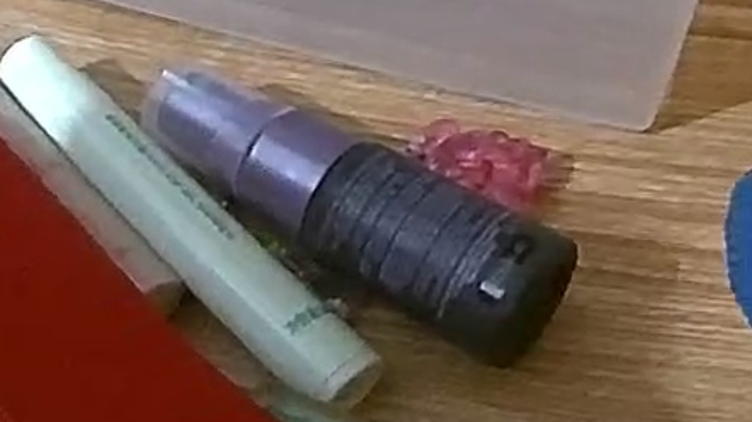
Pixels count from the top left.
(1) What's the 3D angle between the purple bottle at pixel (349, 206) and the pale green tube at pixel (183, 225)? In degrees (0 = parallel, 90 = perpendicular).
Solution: 11°.
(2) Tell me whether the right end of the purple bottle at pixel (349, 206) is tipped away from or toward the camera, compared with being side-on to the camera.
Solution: Toward.
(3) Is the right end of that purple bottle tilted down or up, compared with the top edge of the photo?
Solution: Down.
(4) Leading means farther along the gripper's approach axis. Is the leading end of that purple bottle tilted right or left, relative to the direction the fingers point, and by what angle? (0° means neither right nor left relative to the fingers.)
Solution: 47° left.
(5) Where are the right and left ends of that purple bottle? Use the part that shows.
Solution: (553, 316) and (147, 88)
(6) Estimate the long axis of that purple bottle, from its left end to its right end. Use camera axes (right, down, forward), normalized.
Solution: (0.78, 0.44, -0.44)
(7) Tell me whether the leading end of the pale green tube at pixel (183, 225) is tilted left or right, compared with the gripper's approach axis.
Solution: Left.
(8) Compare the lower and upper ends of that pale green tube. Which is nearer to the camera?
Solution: Lower.
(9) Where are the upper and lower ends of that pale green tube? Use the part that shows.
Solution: (14, 41) and (360, 400)
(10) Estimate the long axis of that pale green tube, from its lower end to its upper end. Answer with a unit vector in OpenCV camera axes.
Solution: (-0.69, -0.61, 0.39)
